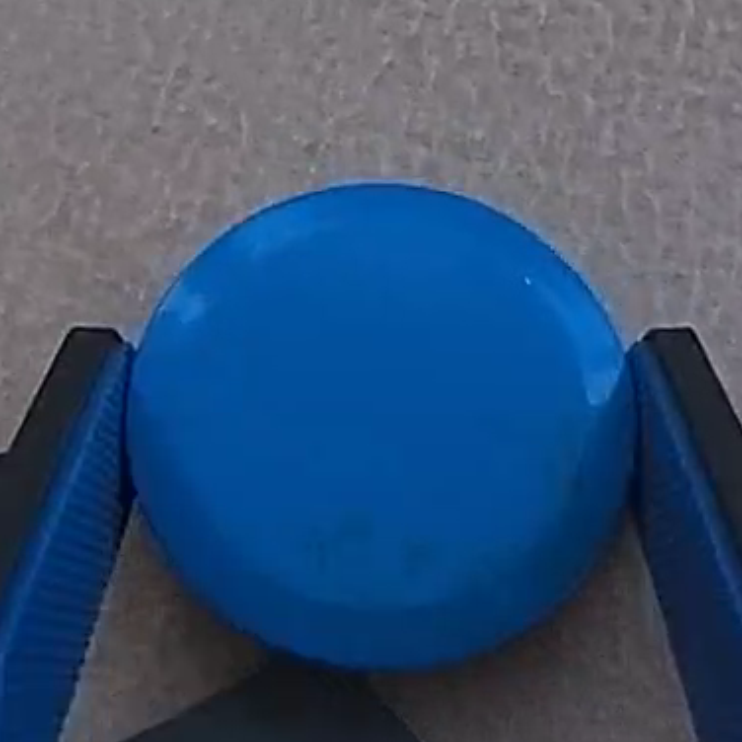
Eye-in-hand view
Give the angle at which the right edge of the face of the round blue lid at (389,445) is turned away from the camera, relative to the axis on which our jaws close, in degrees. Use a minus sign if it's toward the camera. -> -1
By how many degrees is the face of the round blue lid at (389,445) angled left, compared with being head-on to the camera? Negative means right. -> 0
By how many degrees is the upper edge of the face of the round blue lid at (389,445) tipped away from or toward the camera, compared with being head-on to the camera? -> 8 deg away from the camera.
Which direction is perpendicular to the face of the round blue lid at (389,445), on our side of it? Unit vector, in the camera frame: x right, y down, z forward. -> [-0.01, -0.19, -0.98]
